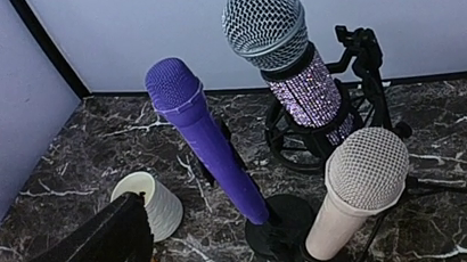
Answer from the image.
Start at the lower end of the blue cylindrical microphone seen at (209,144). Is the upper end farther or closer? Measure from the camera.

closer

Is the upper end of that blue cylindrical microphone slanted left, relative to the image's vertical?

yep

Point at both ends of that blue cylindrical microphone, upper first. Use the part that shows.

(157,62) and (266,221)

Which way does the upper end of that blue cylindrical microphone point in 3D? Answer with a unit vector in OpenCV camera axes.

(-0.39, -0.66, -0.64)

